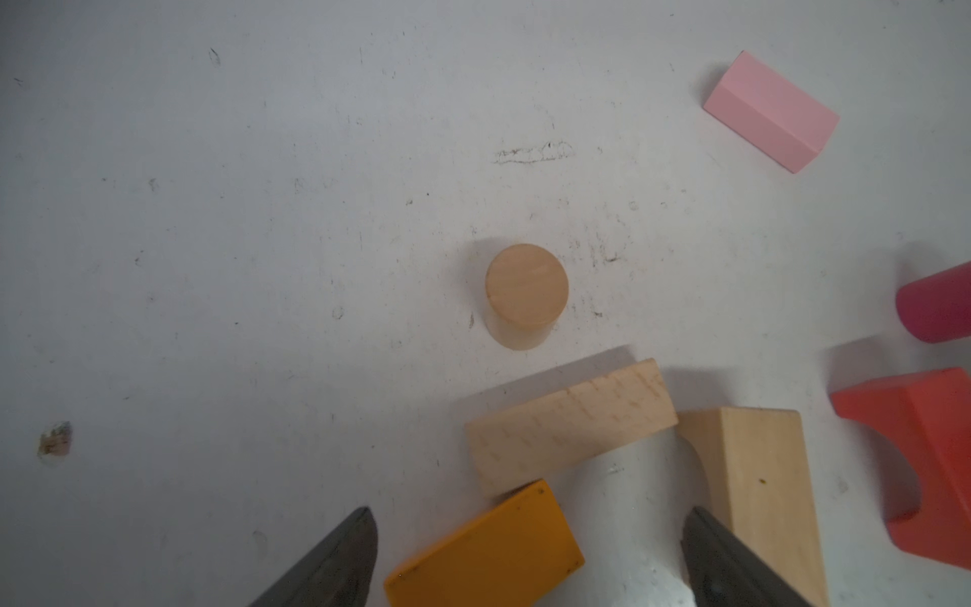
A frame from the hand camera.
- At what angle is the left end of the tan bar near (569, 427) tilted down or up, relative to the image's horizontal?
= down by 22 degrees
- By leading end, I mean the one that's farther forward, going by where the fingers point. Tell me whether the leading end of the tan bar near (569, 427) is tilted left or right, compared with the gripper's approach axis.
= right
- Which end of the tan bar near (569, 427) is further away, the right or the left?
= right
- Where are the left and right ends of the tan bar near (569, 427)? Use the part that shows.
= (472, 466) and (668, 388)
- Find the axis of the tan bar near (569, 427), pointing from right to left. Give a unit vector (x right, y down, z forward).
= (-0.95, 0.28, -0.12)
